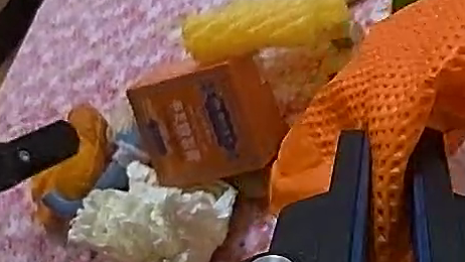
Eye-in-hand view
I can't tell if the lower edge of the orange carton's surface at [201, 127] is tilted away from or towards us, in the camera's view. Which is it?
away
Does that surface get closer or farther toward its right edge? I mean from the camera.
closer
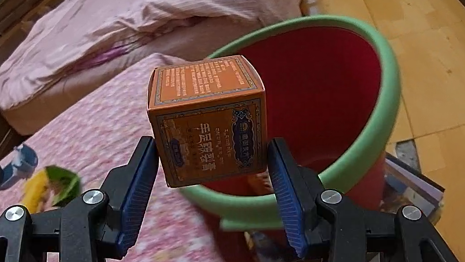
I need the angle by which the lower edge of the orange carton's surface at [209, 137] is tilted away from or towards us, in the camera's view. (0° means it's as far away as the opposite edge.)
34 deg away
